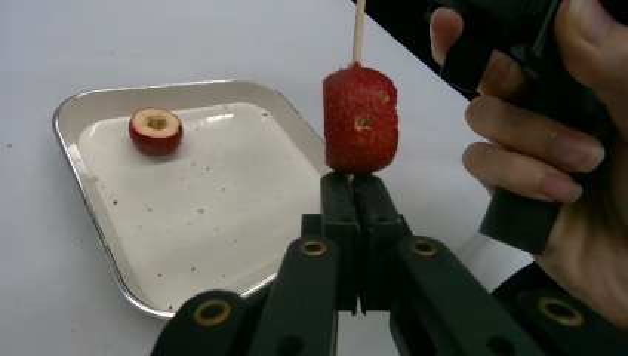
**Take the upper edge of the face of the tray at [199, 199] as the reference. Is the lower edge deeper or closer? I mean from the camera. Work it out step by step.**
Normal (right, down, forward): x=0.37, y=-0.64, z=-0.68
Result: closer

